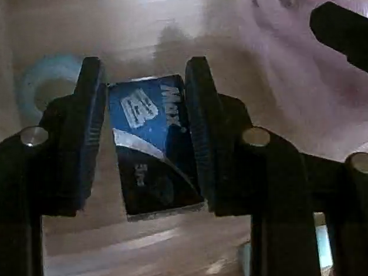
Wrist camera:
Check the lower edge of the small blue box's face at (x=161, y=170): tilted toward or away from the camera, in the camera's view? toward the camera
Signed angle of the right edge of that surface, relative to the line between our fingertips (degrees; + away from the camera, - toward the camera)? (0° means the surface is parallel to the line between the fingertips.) -2
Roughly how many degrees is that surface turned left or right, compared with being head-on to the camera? right by 1°
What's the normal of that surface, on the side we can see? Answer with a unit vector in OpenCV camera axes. [0.07, -0.26, -0.96]
